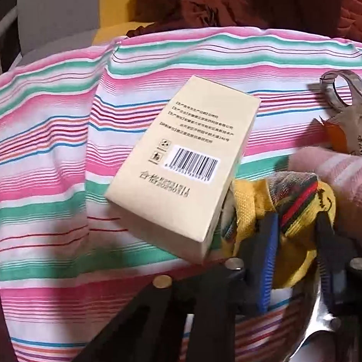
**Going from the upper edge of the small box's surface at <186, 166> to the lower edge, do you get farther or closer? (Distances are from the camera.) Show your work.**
Normal (right, down, forward): [-0.04, -0.49, -0.87]
Result: Closer.

